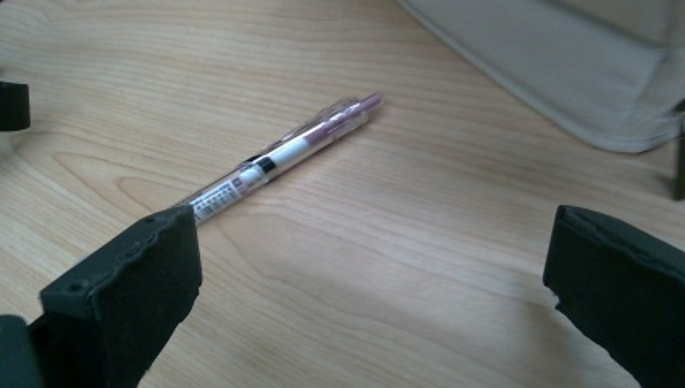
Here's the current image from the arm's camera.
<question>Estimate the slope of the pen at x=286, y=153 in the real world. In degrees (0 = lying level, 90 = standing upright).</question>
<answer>1°</answer>
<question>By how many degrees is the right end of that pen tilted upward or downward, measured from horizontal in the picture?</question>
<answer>32° upward</answer>
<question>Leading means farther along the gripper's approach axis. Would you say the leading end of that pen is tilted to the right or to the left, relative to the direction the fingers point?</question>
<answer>To the right</answer>
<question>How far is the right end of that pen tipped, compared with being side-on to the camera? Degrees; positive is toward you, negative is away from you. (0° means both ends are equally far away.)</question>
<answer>-8</answer>
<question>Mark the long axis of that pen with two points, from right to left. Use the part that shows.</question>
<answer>x=379, y=95 and x=188, y=215</answer>
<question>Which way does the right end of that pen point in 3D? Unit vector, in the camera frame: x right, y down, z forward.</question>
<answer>[0.81, -0.55, 0.19]</answer>
